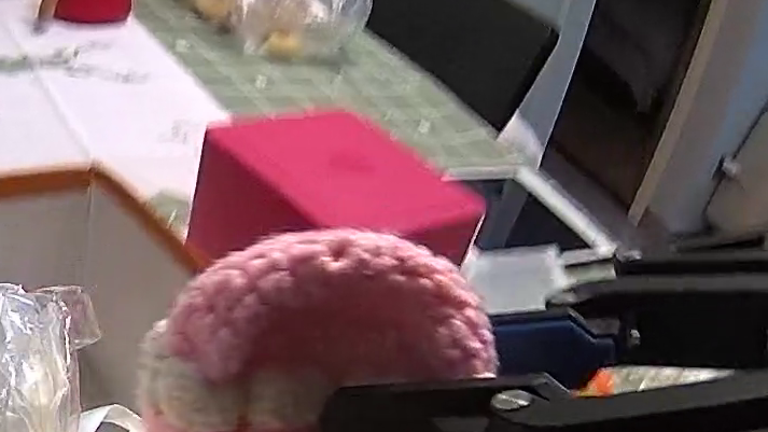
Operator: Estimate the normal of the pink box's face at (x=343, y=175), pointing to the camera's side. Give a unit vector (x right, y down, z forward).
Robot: (0.31, -0.83, -0.46)
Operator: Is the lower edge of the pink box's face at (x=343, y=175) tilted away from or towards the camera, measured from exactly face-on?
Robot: Towards.
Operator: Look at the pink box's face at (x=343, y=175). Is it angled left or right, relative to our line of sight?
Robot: Right.
